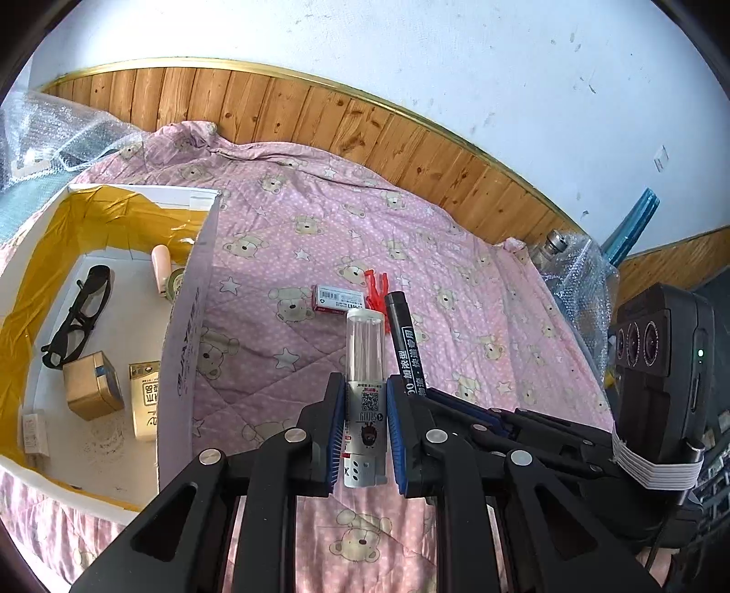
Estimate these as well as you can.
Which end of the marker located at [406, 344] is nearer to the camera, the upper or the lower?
the lower end
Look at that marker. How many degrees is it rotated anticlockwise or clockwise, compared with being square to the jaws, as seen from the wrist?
anticlockwise by 12 deg
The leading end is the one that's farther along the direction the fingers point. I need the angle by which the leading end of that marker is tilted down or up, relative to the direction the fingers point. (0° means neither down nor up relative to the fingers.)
up by 54 deg
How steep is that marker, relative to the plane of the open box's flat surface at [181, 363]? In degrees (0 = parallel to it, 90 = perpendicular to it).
5 deg
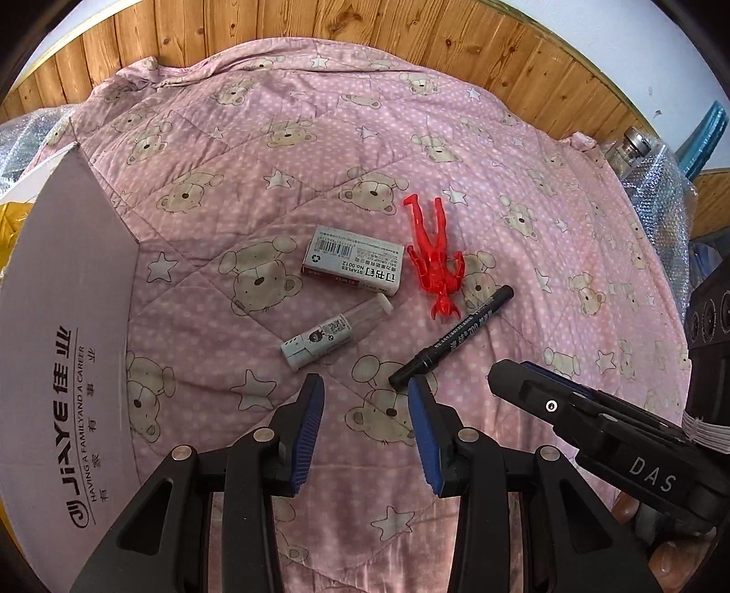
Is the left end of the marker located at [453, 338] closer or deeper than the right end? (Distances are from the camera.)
closer
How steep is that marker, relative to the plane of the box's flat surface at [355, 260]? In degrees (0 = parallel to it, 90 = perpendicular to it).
0 deg
